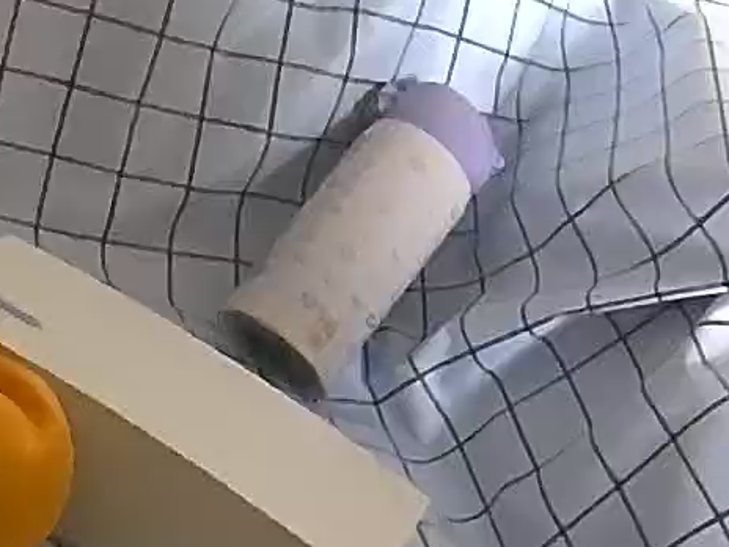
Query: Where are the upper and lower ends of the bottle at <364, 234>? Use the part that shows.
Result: <460, 92> and <265, 378>
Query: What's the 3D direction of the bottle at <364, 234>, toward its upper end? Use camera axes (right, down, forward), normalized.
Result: (0.51, -0.73, 0.46)
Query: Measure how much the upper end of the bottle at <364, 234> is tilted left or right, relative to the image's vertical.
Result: 34° right
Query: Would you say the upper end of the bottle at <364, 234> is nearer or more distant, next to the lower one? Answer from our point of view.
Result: more distant
